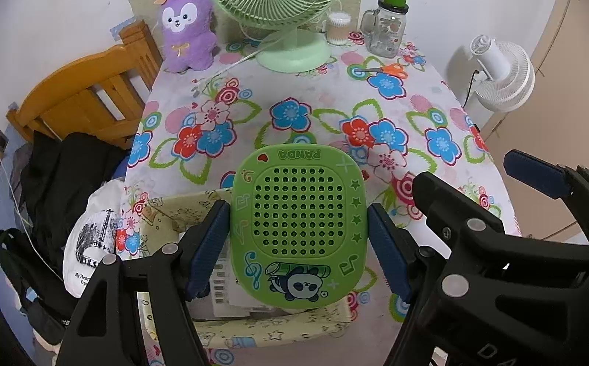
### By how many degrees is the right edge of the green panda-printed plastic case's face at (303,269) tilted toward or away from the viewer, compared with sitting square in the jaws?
toward by 1 degree

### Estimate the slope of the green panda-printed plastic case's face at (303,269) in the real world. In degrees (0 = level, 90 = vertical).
14 degrees

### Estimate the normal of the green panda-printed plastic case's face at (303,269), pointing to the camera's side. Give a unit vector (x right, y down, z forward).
[-0.01, -0.18, -0.98]

